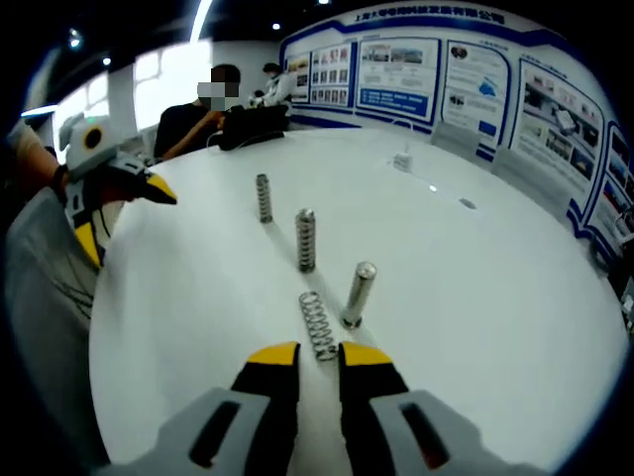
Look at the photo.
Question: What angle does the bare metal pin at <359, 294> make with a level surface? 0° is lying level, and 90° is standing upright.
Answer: 89 degrees

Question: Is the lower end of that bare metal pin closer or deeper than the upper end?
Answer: deeper

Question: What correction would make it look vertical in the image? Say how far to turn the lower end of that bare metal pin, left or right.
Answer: turn it 19 degrees right

